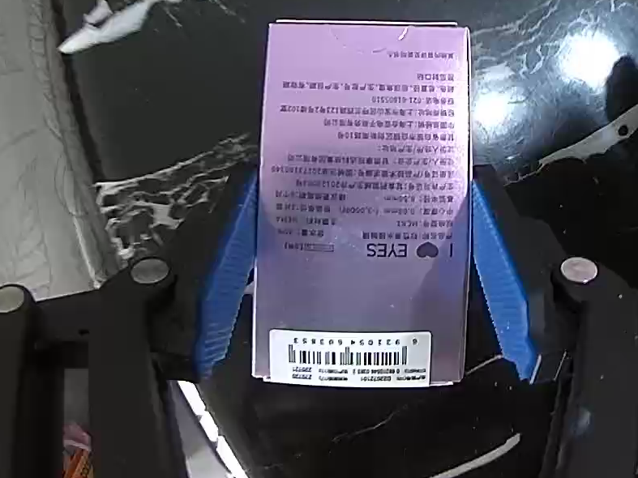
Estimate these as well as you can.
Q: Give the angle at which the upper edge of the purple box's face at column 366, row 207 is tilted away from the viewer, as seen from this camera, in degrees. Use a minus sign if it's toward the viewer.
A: -2
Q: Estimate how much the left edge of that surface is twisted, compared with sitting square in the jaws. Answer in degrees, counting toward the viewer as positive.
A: -1
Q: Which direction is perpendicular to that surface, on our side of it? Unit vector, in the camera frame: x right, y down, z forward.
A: [-0.08, 0.09, -0.99]
